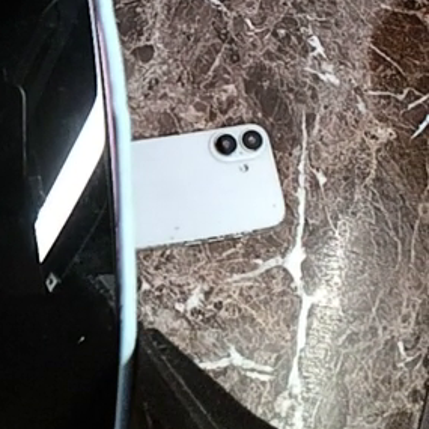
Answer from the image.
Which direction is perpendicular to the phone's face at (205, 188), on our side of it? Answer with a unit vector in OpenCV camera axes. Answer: (0.16, -0.30, -0.94)
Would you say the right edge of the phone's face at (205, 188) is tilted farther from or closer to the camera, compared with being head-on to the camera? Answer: farther
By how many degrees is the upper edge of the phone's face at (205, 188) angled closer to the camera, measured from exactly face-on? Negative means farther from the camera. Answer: -20
